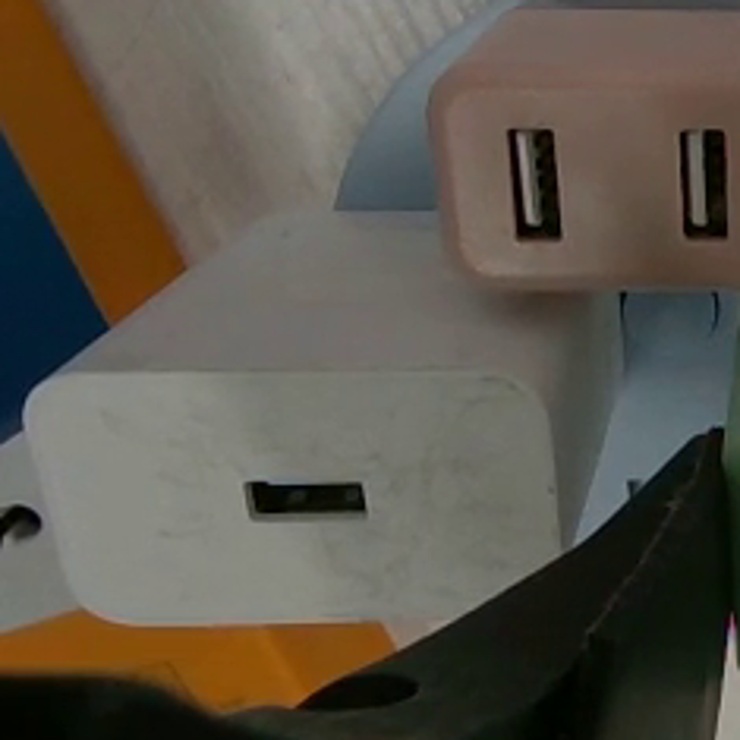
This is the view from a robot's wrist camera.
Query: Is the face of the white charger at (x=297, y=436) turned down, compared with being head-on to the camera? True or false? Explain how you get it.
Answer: Normal (right, down, forward): (-0.28, 0.41, -0.87)
Result: True
